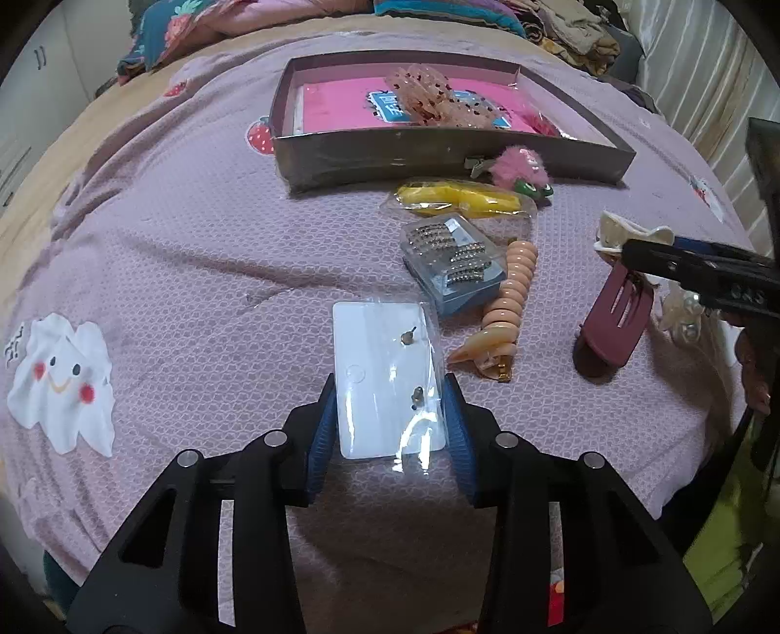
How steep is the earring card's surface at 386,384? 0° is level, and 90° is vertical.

3°

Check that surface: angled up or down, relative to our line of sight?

up

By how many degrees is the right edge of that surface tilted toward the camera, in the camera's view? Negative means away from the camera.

-4

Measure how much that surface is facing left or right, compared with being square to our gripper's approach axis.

4° right

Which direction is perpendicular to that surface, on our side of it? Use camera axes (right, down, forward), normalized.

x=0.07, y=-0.40, z=-0.92

